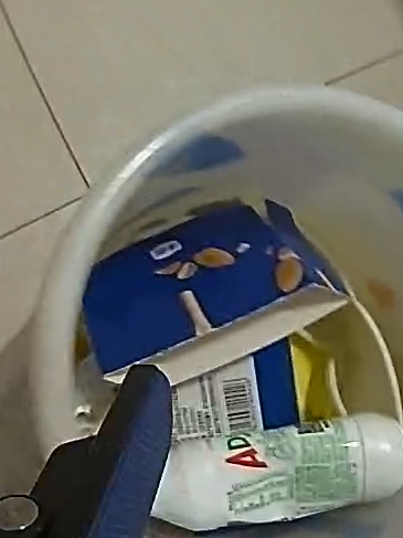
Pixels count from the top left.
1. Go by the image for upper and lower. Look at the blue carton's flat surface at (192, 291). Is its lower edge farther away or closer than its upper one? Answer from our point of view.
Closer
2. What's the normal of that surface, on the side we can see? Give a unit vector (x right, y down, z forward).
x=-0.26, y=-0.67, z=-0.69
